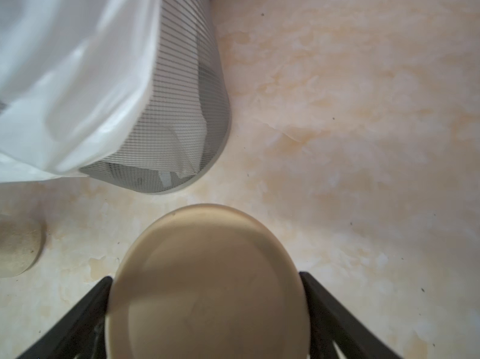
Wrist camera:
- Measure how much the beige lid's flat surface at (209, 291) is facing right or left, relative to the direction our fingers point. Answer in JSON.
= {"direction": "left", "degrees": 6}
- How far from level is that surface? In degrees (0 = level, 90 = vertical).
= 13°
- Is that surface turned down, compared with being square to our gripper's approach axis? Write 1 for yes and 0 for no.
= 0
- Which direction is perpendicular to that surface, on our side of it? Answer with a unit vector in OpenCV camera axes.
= x=0.07, y=-0.28, z=-0.96
